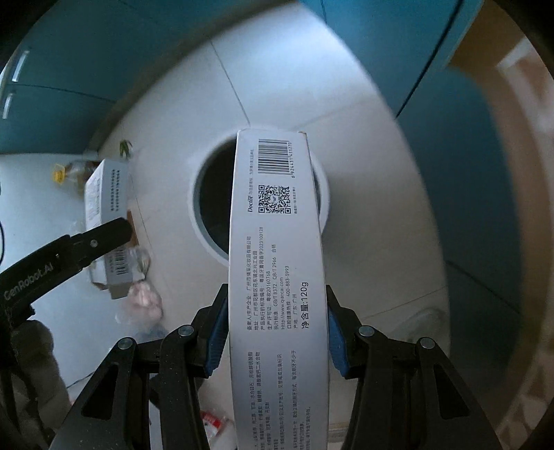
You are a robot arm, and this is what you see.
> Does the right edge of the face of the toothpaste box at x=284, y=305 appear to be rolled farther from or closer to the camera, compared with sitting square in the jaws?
Farther
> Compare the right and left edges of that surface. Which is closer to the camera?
Left
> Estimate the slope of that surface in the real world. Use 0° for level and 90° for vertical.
41°
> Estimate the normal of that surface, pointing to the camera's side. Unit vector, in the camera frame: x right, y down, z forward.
[0.17, -0.38, -0.91]
